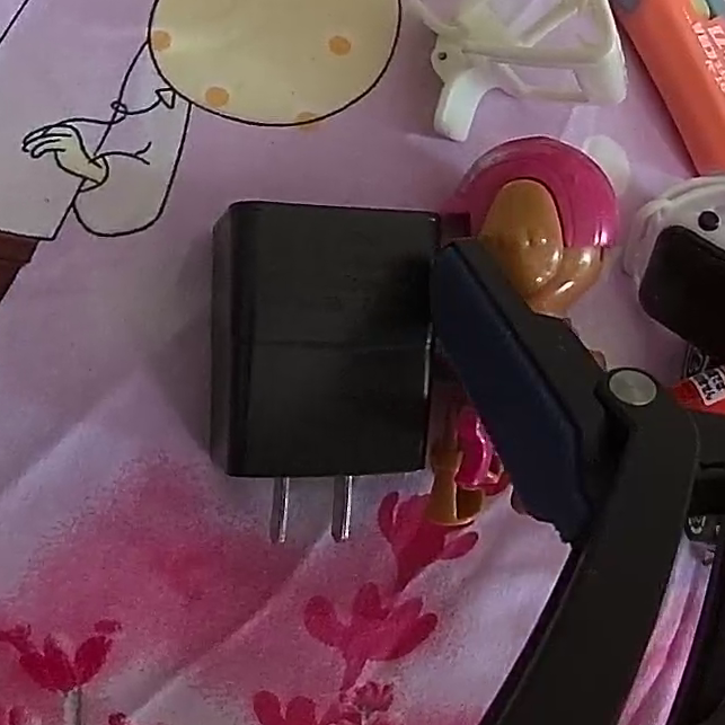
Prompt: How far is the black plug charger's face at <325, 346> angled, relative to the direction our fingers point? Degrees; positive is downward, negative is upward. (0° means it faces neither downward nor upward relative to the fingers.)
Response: -37

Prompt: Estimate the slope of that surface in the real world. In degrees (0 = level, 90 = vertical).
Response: 5°.

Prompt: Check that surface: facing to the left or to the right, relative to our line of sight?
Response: Right.

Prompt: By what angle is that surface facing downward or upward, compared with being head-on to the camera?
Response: 2° down.

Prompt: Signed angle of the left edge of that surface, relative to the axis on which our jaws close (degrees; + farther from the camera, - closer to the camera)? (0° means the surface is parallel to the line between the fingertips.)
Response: -2

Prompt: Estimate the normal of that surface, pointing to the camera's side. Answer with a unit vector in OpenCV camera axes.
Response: [0.29, 0.06, -0.95]

